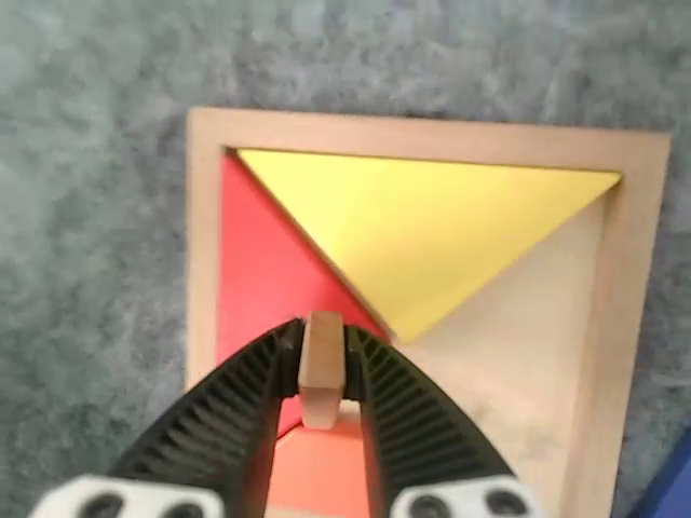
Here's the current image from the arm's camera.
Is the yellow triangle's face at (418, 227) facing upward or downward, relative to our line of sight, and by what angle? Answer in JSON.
{"direction": "down", "degrees": 5}
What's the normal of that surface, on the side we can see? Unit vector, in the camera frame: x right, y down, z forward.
x=-0.14, y=0.14, z=-0.98
